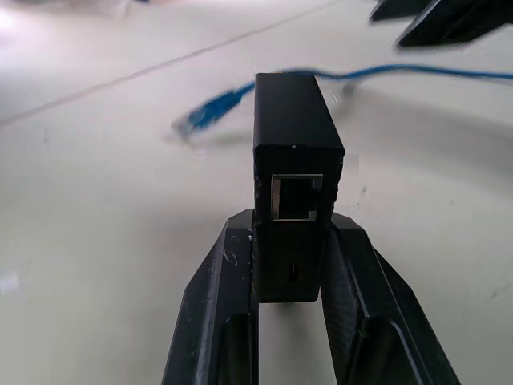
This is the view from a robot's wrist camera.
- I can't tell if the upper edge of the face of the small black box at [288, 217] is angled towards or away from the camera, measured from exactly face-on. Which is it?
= Towards
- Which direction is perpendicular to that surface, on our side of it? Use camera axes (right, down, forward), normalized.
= [-0.01, 0.46, -0.89]
